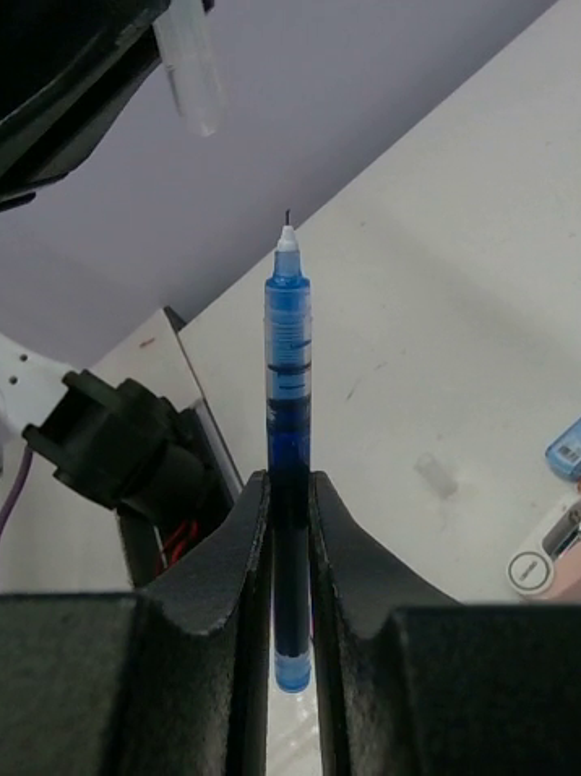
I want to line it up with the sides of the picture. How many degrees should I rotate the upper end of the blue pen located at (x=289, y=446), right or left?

turn it right by 1 degree

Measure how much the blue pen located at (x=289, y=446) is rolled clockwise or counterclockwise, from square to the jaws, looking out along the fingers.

0 degrees

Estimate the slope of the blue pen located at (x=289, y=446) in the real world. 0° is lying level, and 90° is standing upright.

48 degrees

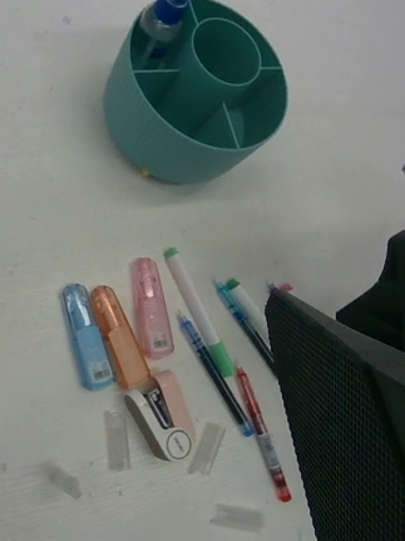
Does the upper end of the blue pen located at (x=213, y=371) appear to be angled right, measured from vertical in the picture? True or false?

false

